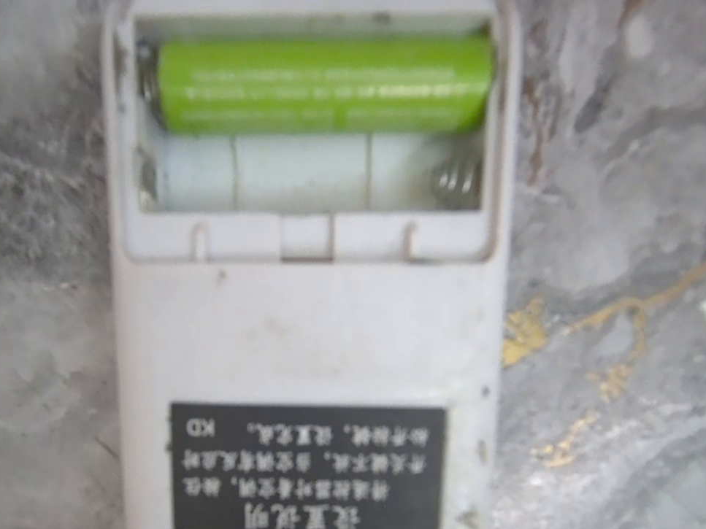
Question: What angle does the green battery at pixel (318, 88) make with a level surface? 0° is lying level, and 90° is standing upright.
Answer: 3°

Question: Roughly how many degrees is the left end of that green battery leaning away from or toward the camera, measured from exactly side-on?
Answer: 0°

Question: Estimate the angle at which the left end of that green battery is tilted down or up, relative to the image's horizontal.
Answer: 0°

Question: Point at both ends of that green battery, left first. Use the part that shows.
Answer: (148, 88) and (491, 87)

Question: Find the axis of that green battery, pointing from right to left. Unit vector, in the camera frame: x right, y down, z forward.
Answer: x=-1.00, y=-0.02, z=-0.07

